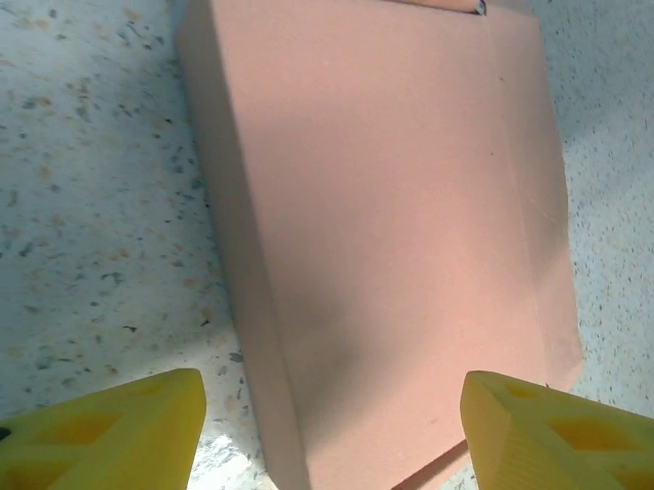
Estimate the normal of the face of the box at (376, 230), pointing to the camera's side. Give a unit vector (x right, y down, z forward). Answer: [0.52, -0.02, -0.85]
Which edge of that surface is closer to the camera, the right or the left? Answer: The left edge.
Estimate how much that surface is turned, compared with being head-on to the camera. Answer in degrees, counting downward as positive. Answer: -4
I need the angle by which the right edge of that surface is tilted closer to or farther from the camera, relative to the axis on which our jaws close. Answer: 33 deg farther from the camera.
